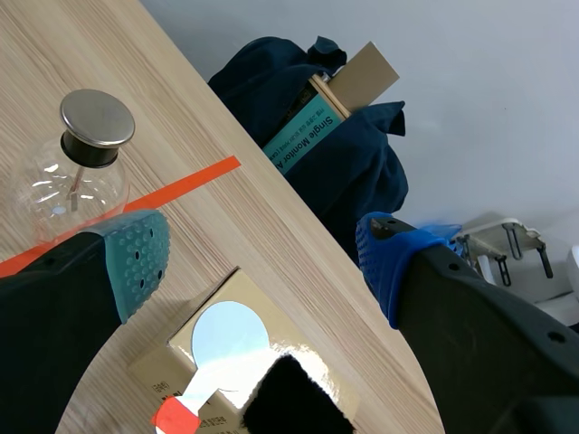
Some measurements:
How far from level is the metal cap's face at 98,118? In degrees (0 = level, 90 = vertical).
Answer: 1 degree
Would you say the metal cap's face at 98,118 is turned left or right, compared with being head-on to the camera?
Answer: right
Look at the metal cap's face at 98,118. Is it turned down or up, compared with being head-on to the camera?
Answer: up
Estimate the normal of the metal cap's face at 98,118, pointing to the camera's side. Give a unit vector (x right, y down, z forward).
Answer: (0.59, -0.45, -0.67)
